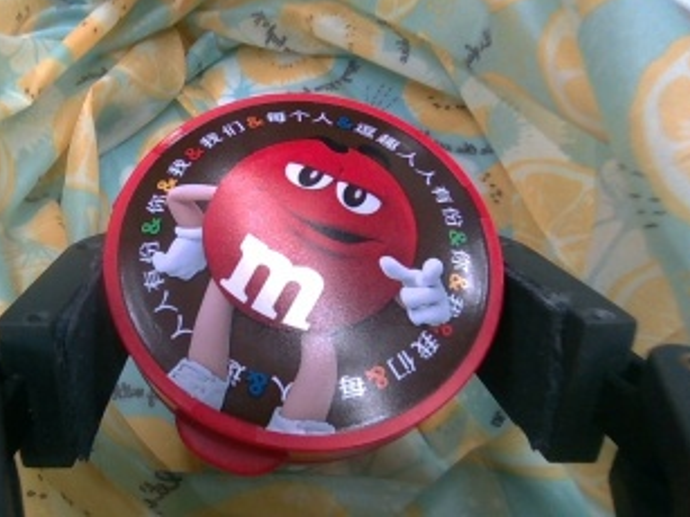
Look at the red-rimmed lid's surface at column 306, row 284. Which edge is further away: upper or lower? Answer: upper
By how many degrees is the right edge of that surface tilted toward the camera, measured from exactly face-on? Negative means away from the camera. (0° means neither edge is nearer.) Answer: -6
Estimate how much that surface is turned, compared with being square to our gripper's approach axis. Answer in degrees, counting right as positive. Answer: 1
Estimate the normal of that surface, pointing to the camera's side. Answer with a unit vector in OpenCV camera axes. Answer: (0.17, -0.40, -0.90)
